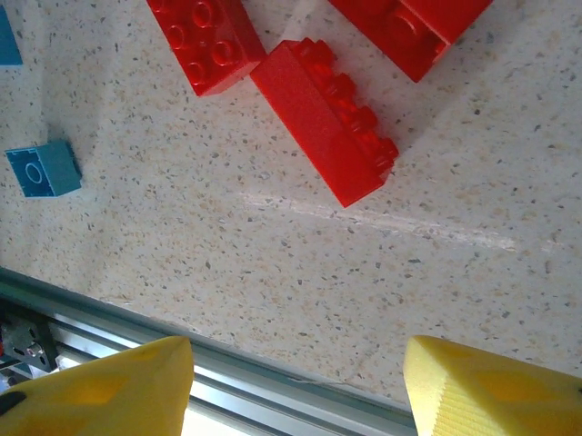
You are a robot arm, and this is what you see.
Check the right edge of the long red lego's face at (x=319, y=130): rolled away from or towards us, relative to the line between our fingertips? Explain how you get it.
Normal (right, down, forward): (-0.34, 0.37, -0.87)
Line between the fingertips: (1.00, -0.01, -0.01)
Result: Towards

